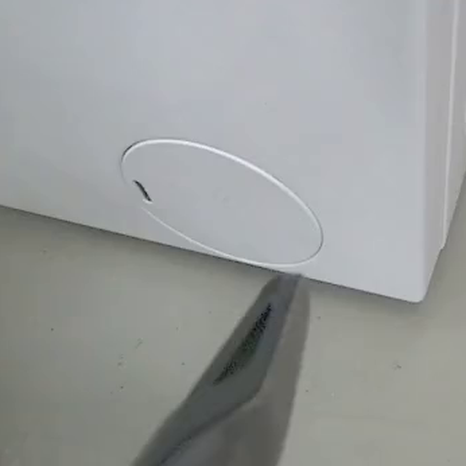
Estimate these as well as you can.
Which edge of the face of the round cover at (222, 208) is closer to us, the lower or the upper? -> The upper edge.
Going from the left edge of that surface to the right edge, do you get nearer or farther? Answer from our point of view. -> Nearer.
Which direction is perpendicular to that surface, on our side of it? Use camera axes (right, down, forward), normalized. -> [-0.39, 0.81, -0.44]
